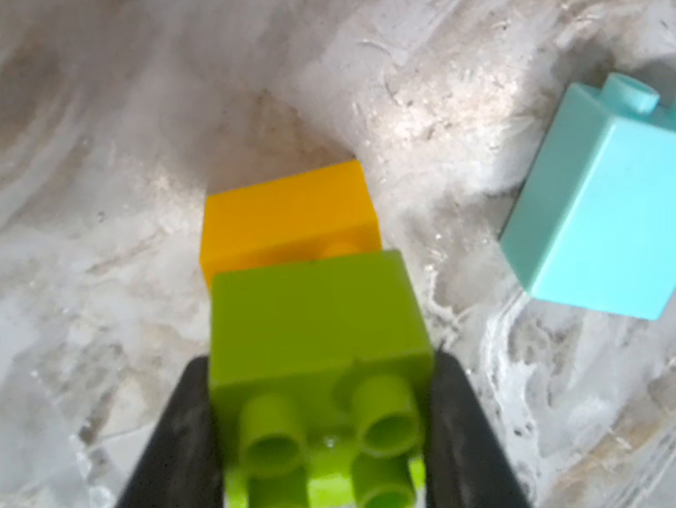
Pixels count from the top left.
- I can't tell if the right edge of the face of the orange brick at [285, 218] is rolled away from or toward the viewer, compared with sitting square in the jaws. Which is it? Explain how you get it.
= Normal (right, down, forward): (-0.16, -0.70, -0.69)
Line between the fingertips: (1.00, -0.01, 0.02)
Result: Toward.
